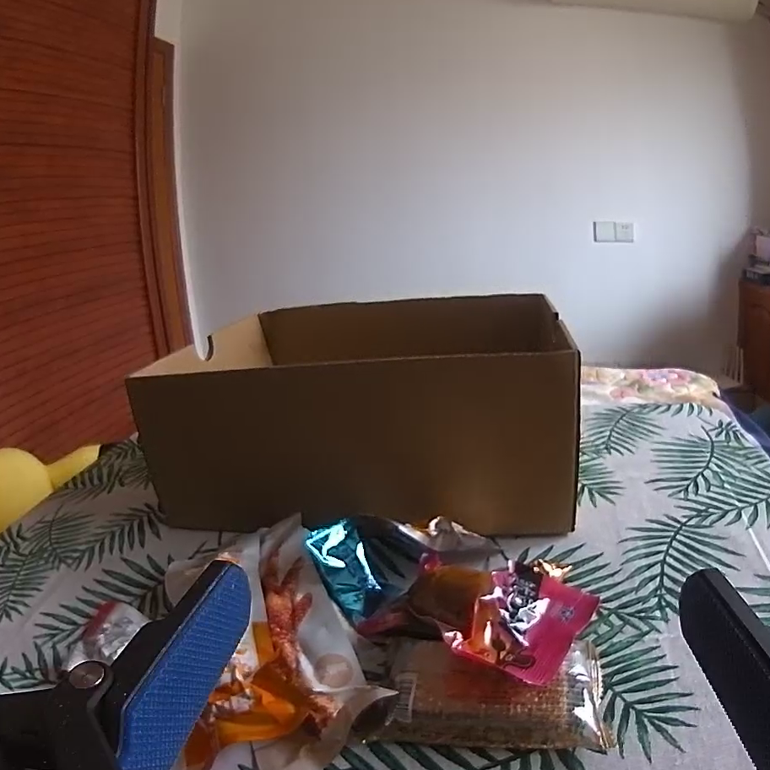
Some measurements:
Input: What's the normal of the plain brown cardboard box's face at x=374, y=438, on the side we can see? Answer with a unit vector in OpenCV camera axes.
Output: (-0.19, 0.35, -0.92)
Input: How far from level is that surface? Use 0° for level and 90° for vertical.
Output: 88°.
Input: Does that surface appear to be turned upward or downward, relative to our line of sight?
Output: Down.
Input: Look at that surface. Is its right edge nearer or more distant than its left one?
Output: Nearer.
